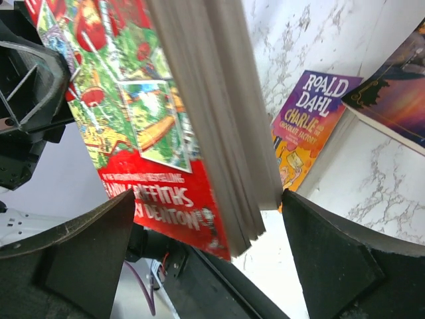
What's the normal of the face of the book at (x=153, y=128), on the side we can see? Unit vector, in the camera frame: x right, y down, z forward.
x=-0.66, y=0.41, z=-0.63
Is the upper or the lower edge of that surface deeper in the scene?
lower
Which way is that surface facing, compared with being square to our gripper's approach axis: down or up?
up
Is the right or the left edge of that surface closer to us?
right
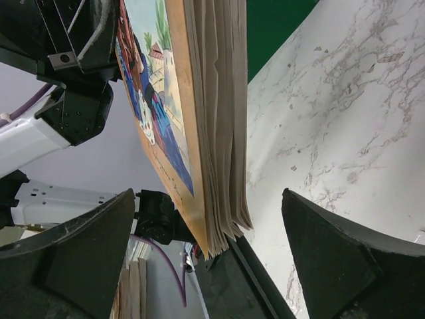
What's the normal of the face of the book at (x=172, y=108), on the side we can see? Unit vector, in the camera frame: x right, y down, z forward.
x=-0.87, y=0.32, z=-0.36
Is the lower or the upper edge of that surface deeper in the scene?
lower
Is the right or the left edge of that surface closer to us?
right
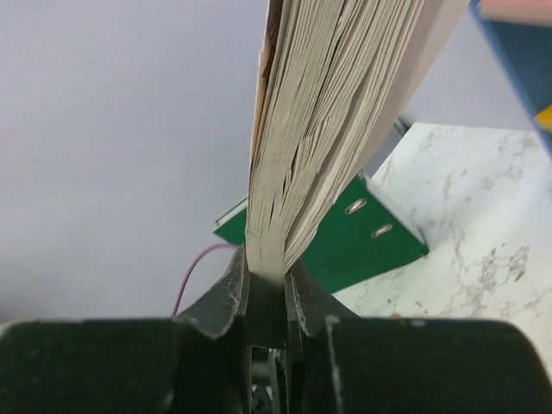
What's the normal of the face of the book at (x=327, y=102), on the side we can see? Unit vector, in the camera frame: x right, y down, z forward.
x=-0.02, y=0.41, z=-0.91
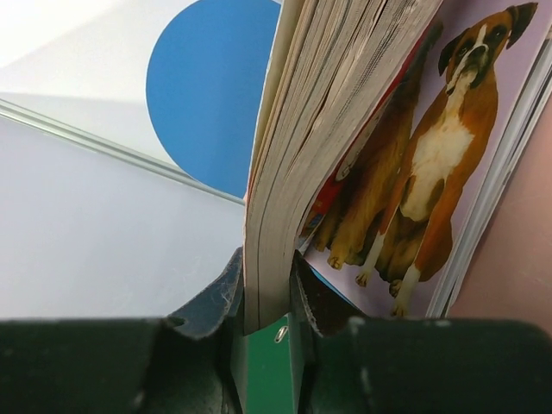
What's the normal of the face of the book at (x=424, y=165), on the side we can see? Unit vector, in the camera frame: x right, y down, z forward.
x=-0.90, y=-0.31, z=-0.30
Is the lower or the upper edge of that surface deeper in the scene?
upper
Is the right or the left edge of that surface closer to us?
right
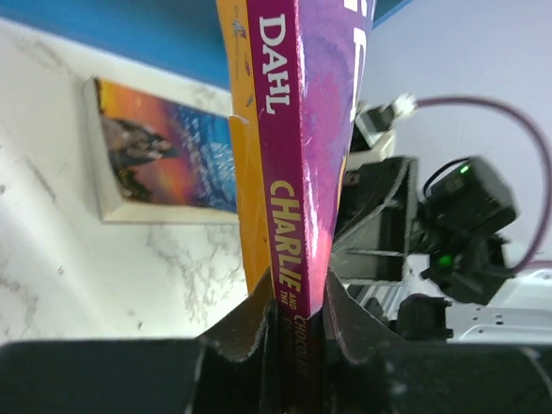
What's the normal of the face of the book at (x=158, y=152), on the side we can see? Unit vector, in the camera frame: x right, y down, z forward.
x=0.69, y=-0.44, z=-0.58
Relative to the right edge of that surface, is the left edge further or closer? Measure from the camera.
closer
